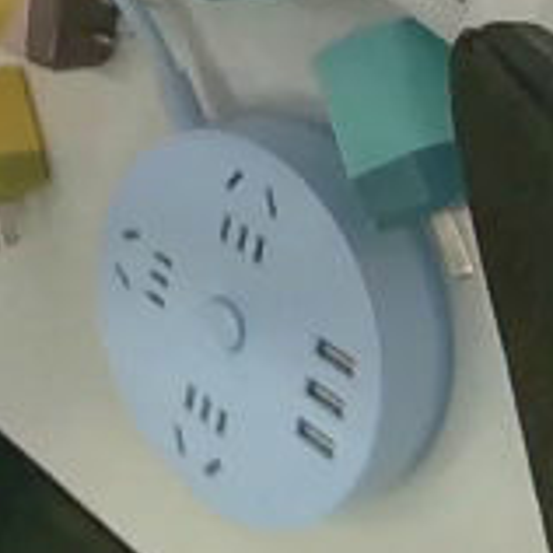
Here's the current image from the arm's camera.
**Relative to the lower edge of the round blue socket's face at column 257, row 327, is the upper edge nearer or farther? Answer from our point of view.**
nearer

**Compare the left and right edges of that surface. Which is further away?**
the left edge

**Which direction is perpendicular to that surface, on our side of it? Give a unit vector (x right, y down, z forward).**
x=-0.67, y=0.21, z=-0.72

